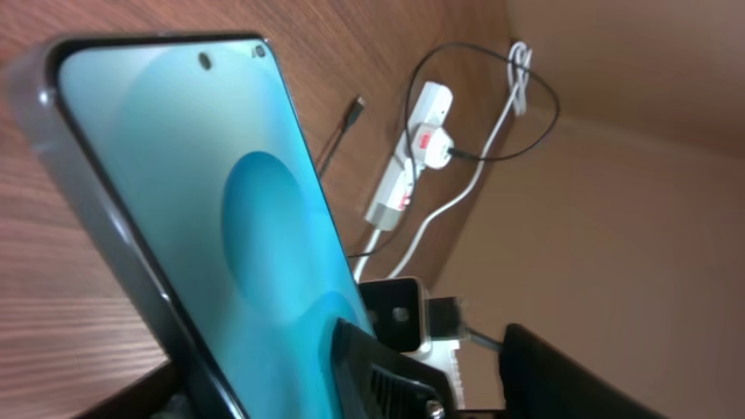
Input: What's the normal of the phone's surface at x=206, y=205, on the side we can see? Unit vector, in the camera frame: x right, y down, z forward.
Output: (0.92, -0.15, -0.35)
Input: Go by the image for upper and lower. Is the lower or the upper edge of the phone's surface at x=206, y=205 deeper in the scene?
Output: Upper
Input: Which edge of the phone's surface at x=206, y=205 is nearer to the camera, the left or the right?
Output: Left
